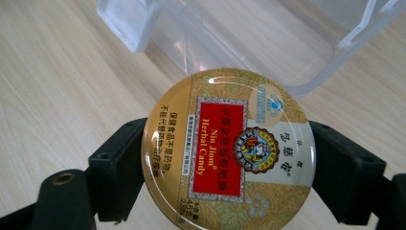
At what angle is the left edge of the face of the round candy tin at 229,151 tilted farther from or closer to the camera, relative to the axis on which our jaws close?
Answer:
2 degrees farther
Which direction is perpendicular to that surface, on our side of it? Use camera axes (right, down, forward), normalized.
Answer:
x=-0.02, y=-0.26, z=-0.97
